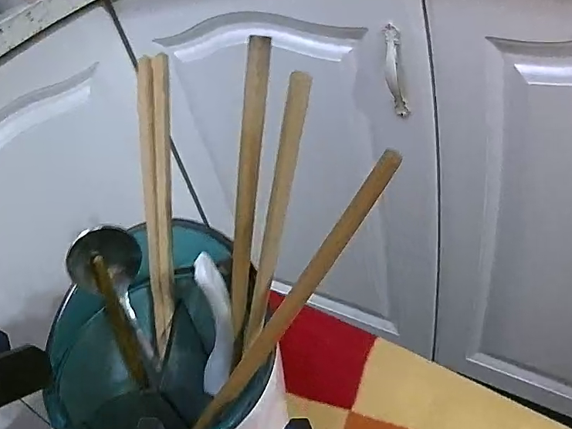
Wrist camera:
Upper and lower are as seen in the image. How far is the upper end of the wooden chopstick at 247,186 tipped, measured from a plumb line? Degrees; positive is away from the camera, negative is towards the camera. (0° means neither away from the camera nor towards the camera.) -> 12
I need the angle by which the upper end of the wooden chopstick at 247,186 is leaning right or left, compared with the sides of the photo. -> right by 5°
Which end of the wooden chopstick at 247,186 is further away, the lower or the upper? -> the lower end
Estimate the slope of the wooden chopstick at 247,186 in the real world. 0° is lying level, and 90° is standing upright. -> 64°
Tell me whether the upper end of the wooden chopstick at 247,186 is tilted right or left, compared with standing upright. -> right
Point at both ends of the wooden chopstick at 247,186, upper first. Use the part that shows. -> 259,36 and 234,337
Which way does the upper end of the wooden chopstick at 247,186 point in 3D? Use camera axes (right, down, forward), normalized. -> (0.12, -0.93, -0.35)
